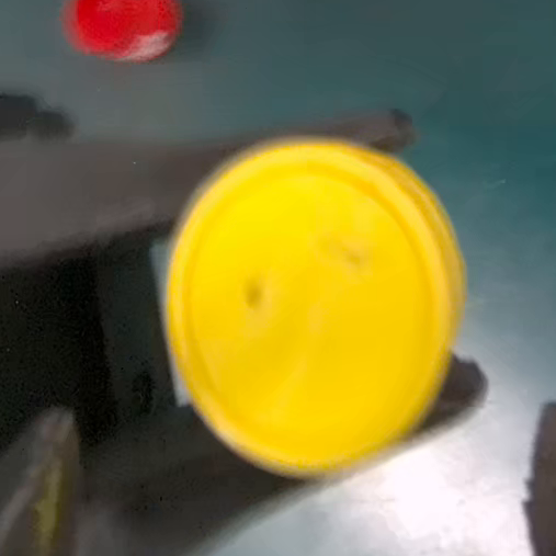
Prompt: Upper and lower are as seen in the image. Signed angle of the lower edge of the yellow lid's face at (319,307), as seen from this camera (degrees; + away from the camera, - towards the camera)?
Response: 6

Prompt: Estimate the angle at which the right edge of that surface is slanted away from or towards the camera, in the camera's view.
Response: 16 degrees towards the camera

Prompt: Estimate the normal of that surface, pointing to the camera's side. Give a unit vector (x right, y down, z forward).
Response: x=-0.32, y=0.07, z=-0.94

